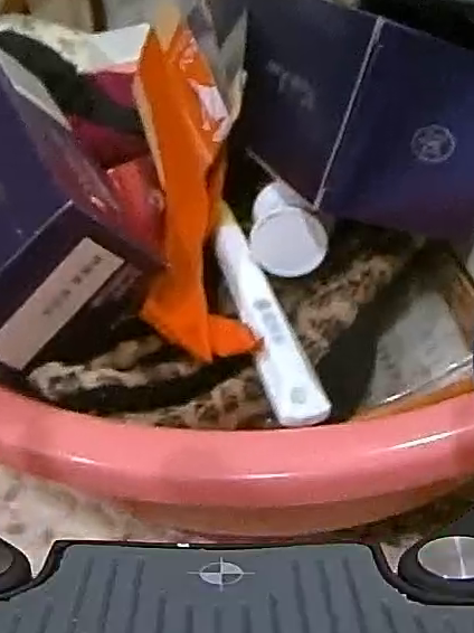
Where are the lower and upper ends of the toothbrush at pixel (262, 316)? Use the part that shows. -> (310, 426) and (215, 205)
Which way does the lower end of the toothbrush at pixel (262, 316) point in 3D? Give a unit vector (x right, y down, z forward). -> (0.25, 0.65, -0.72)
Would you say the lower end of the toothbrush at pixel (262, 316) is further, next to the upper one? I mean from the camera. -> nope
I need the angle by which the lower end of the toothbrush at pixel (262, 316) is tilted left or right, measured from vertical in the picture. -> right by 23 degrees
